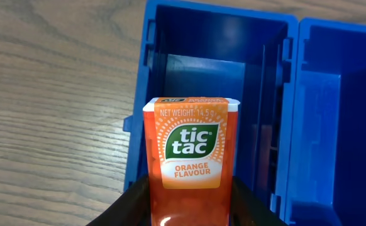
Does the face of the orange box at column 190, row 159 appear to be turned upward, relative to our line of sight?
No.
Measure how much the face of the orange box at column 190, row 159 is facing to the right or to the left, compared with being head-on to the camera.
2 deg right.
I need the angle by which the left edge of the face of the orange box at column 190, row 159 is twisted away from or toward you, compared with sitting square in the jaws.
4 deg toward.
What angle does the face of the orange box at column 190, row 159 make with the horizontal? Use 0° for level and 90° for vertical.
14 deg.
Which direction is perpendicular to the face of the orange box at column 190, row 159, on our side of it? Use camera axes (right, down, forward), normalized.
x=-0.01, y=0.17, z=-0.99
